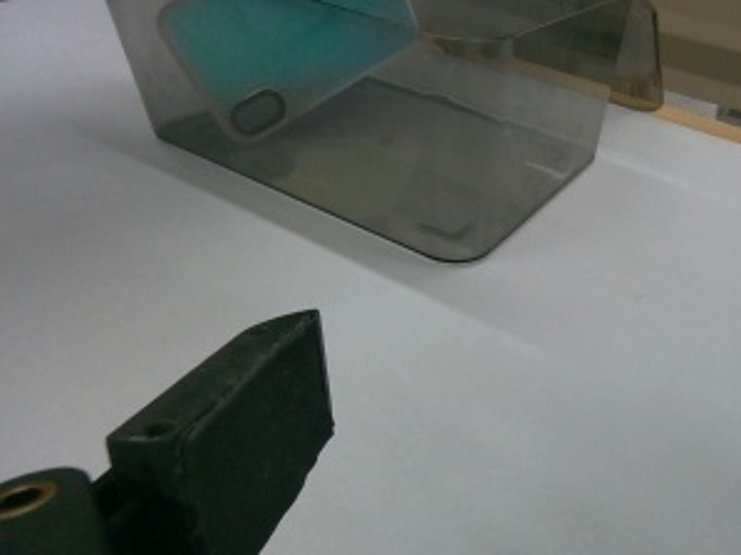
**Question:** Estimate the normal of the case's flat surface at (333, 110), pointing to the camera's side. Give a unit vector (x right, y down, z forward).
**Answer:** [-0.65, 0.51, -0.57]

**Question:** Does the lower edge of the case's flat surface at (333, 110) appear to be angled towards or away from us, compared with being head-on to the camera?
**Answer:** Away from us

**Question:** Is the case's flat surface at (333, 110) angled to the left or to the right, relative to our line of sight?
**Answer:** To the left

